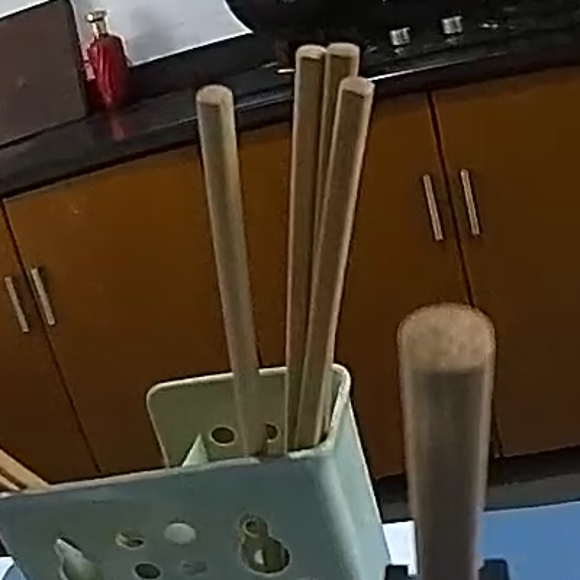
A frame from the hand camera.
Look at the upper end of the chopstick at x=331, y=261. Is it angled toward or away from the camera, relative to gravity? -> toward the camera
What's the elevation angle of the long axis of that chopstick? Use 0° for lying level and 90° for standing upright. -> 61 degrees
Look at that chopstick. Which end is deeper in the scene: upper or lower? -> the lower end
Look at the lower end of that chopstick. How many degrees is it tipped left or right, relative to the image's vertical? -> left by 7 degrees
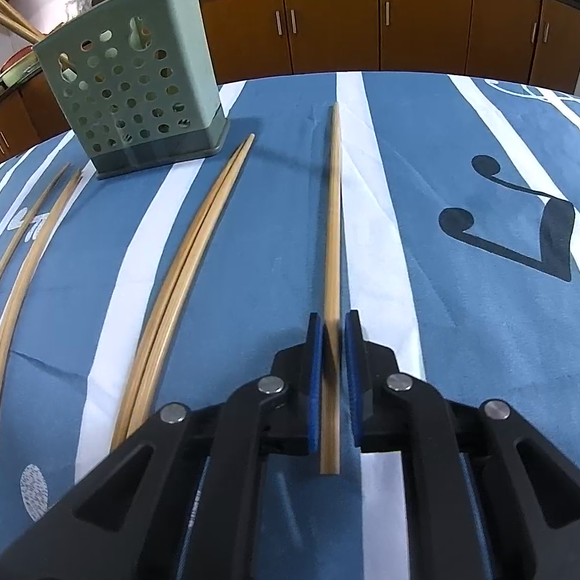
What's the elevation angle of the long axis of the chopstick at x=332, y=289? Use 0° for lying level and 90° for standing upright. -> 0 degrees
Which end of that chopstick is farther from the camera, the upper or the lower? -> the upper end
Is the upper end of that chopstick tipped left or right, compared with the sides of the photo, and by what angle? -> right by 1 degree
